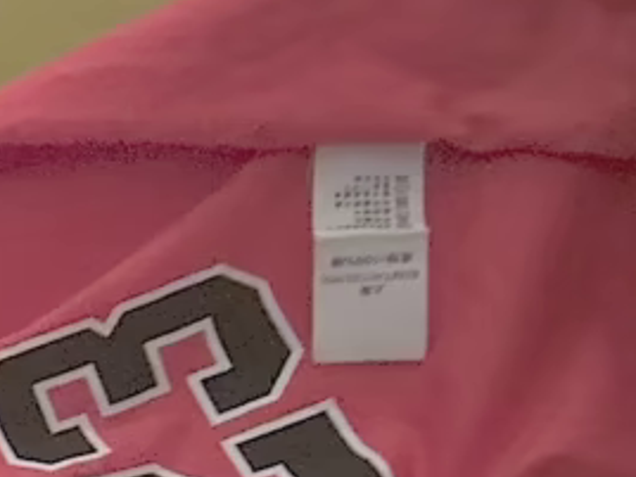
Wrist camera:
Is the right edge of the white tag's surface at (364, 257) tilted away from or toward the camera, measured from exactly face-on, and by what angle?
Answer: 6 degrees away from the camera
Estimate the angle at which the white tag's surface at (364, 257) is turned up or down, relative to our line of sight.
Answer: 12 degrees up
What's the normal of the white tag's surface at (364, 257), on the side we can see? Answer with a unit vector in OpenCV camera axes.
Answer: x=0.08, y=-0.22, z=-0.97
